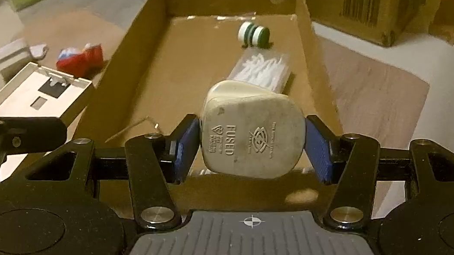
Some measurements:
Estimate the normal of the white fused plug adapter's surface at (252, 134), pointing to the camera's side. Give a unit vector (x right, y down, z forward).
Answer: (-0.03, 0.25, -0.97)
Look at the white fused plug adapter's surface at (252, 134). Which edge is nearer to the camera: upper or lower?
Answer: The upper edge
